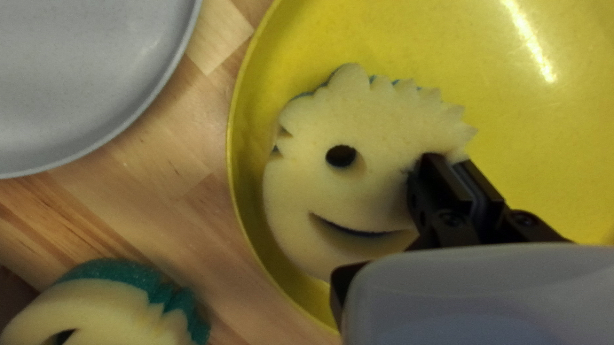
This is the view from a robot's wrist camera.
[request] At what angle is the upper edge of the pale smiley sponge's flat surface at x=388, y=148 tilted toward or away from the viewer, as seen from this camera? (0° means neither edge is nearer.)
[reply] 16° toward
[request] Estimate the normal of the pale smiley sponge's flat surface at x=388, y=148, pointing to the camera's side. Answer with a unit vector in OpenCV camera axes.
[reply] [-0.07, 0.34, -0.94]
